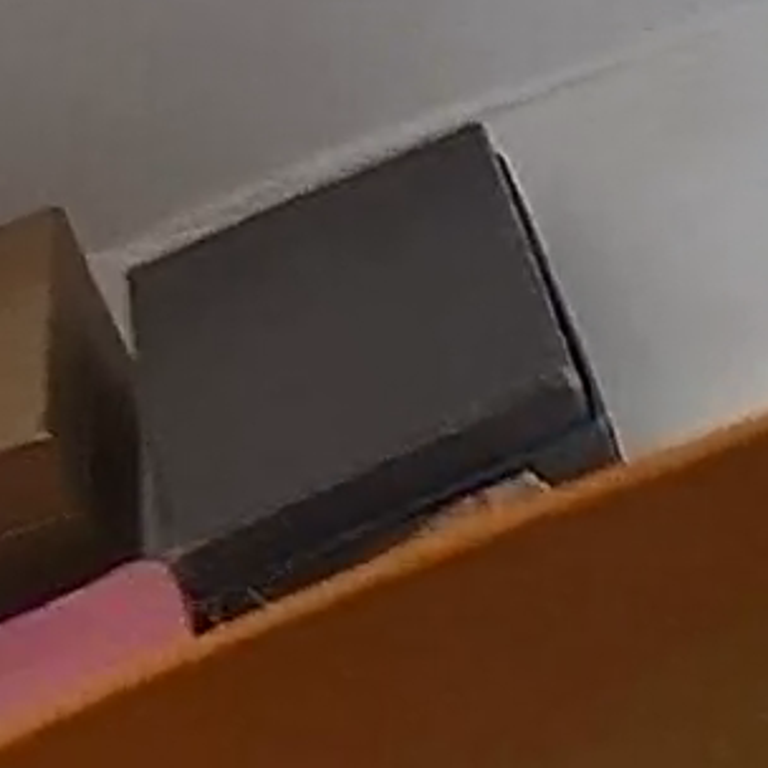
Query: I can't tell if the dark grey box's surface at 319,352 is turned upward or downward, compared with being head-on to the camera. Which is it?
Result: up
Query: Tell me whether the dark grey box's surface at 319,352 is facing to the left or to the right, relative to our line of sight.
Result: left
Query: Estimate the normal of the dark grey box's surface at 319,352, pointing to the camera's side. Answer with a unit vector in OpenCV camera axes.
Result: x=-0.31, y=-0.67, z=-0.68
